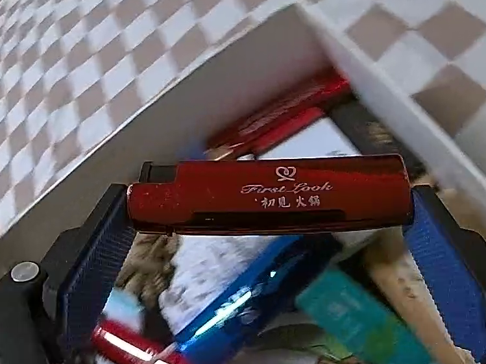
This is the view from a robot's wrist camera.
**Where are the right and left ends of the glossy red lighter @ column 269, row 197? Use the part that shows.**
column 411, row 189 and column 127, row 196

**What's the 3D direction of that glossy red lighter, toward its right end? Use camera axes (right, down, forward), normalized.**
x=1.00, y=-0.02, z=-0.04

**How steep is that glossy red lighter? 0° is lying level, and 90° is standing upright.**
24 degrees

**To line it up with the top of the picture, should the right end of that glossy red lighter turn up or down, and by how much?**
Turn it 1 degree down

